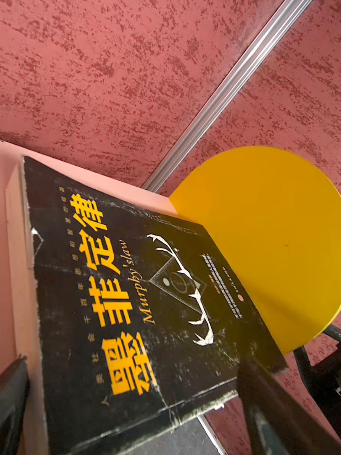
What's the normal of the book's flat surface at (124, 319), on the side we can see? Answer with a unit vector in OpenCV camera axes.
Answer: [0.68, -0.61, -0.40]
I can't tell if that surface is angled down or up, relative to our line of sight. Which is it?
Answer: up
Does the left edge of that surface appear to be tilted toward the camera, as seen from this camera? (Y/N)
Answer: Y
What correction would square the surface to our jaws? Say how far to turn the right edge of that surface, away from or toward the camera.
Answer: turn it 38 deg toward the camera
